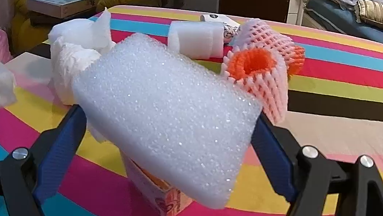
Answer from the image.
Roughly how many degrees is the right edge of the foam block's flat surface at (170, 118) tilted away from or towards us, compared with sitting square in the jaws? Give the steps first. Normal (right, down, forward): [0.10, -0.40, -0.91]
Line between the fingertips: [0.99, -0.01, 0.11]
Result: 0°
